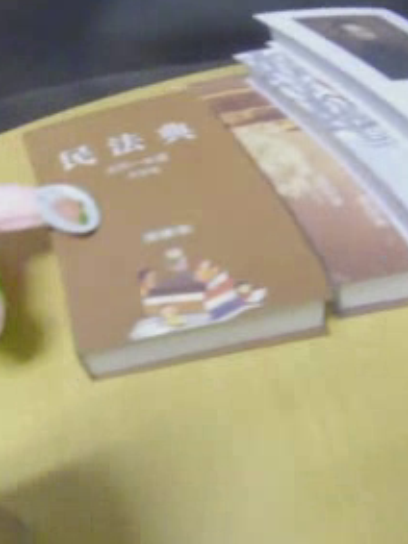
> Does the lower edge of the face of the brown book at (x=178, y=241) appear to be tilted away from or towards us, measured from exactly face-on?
towards us
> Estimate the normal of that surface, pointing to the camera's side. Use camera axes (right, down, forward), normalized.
x=-0.15, y=-0.61, z=-0.77
